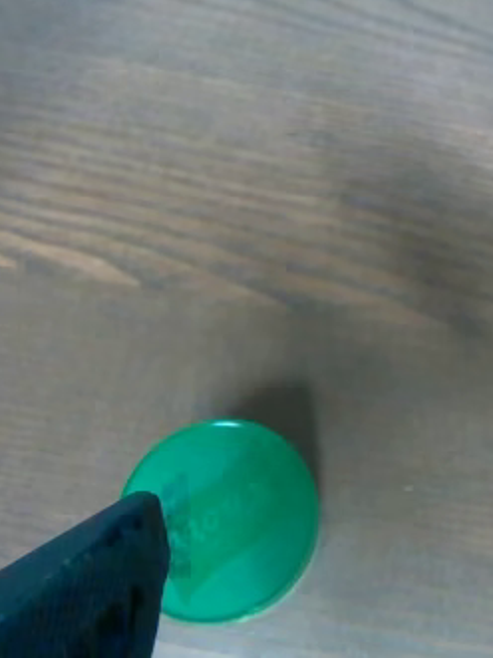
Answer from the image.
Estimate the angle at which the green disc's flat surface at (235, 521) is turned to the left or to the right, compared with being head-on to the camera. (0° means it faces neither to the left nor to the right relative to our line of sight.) 2° right.
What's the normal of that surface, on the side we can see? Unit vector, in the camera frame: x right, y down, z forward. x=0.05, y=-0.36, z=-0.93
